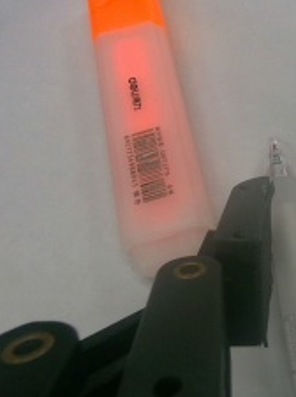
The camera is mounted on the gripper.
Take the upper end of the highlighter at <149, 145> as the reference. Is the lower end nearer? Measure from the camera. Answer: Yes.
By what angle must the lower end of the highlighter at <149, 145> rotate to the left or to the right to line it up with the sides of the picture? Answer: Turn it left by 9 degrees.
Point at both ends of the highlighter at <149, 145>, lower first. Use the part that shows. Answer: <171, 272> and <126, 0>
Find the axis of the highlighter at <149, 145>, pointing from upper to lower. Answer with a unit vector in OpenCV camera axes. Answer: x=0.12, y=0.89, z=-0.45
